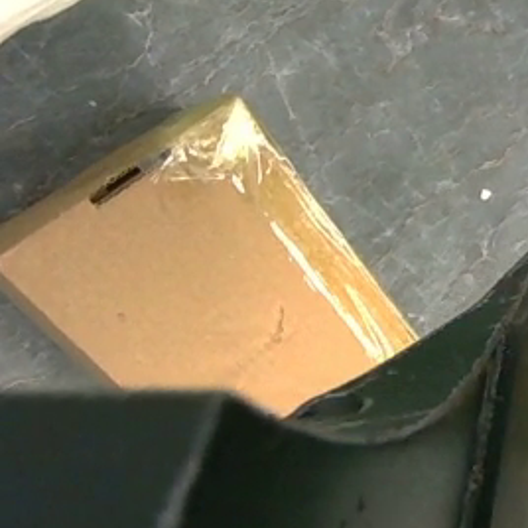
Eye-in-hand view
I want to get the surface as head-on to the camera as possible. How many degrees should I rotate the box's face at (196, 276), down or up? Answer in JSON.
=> {"turn": "up", "degrees": 9}
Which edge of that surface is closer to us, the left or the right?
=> the left edge
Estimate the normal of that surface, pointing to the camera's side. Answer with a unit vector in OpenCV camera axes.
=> x=0.40, y=0.13, z=-0.91
